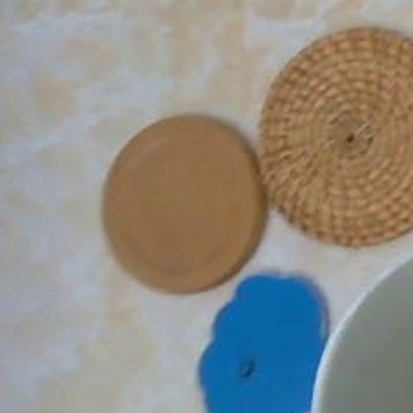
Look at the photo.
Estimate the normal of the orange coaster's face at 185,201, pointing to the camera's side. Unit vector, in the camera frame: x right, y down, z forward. [-0.69, -0.08, -0.72]
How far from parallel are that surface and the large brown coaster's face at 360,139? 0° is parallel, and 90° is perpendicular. 1°.
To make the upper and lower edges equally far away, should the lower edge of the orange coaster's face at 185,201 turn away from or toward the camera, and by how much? Turn it 7° away from the camera.
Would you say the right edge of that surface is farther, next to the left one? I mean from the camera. No.
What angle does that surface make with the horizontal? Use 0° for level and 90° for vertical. 1°.
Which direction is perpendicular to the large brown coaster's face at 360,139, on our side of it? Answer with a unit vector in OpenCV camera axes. [-0.69, -0.09, -0.72]
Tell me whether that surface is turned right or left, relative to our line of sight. Left.
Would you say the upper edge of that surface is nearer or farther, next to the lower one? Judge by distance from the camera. Farther.
